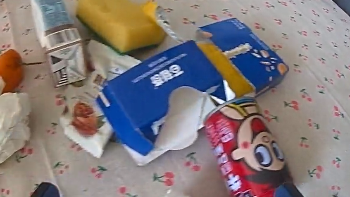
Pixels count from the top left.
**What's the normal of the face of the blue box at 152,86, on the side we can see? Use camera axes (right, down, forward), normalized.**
[0.15, -0.41, -0.90]

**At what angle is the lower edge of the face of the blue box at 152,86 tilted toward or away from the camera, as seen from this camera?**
Toward by 27 degrees.

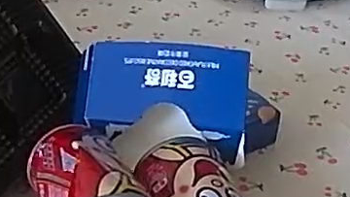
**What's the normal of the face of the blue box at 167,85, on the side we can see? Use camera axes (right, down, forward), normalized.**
[-0.12, -0.24, -0.96]

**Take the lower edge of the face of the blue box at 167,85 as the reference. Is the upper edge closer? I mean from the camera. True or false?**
False.

